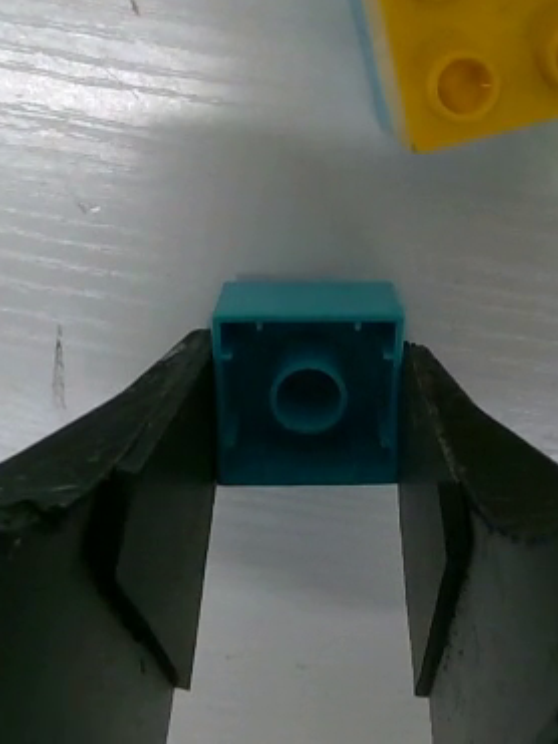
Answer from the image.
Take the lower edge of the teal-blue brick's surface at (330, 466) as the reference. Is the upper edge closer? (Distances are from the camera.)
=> Yes.
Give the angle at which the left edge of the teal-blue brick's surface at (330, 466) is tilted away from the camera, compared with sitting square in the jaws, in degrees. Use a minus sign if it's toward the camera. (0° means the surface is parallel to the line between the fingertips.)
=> -4
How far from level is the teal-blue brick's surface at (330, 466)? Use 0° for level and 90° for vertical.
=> 9°.
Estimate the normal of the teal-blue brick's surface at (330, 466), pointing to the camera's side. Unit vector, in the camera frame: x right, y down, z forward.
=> x=-0.02, y=0.24, z=-0.97
